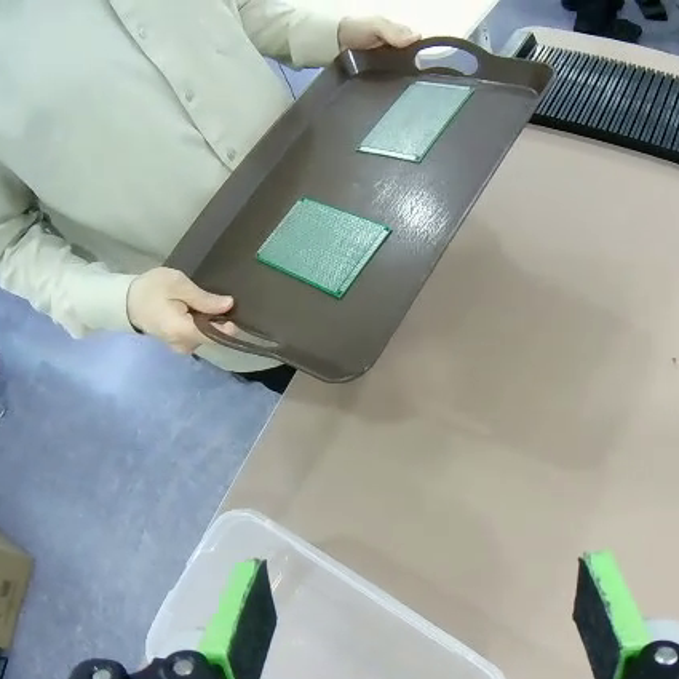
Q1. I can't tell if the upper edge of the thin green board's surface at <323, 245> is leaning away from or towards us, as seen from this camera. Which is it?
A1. away

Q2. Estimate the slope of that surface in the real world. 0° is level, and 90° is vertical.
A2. 7 deg

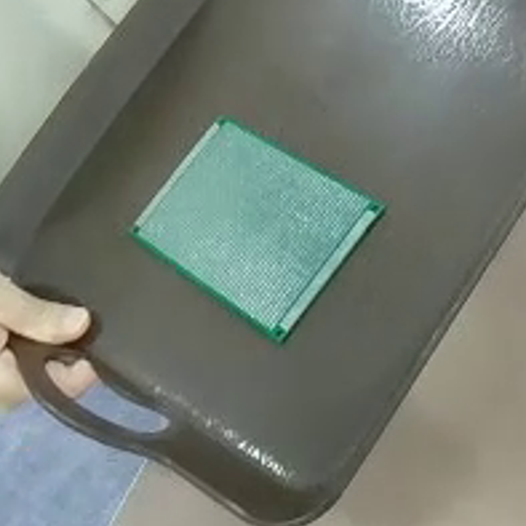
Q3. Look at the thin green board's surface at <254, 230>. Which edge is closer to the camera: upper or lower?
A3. lower

